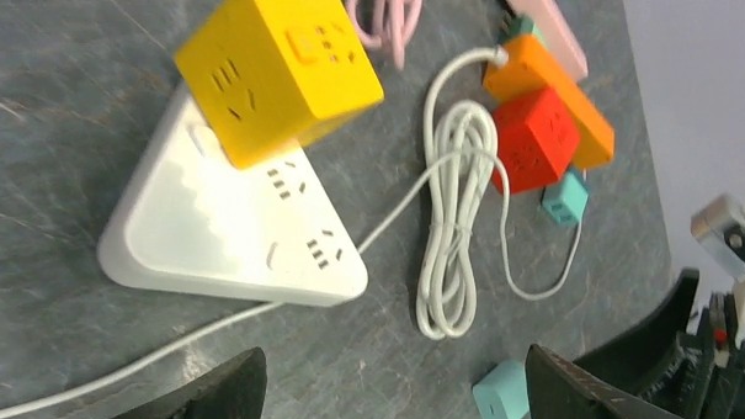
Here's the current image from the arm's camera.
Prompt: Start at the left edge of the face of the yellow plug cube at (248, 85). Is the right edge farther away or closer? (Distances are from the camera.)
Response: closer

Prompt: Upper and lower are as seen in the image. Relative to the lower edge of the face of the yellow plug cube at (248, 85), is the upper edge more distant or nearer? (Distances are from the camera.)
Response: nearer

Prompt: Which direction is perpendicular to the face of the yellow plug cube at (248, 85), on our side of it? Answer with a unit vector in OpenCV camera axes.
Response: (-0.49, 0.35, -0.80)

